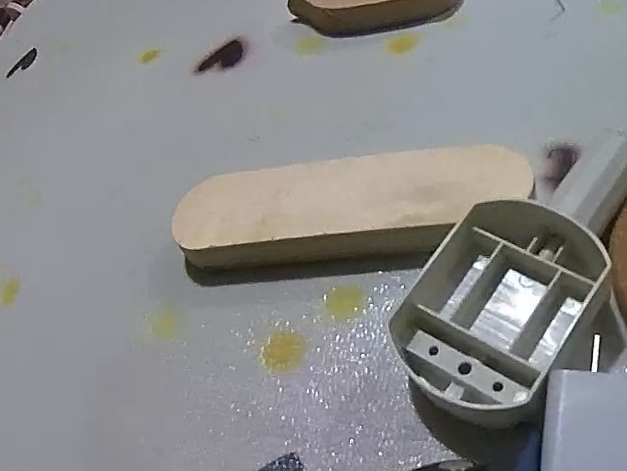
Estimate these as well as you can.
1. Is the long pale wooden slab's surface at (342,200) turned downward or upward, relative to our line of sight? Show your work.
Normal (right, down, forward): [-0.34, -0.60, -0.73]
Result: Upward.
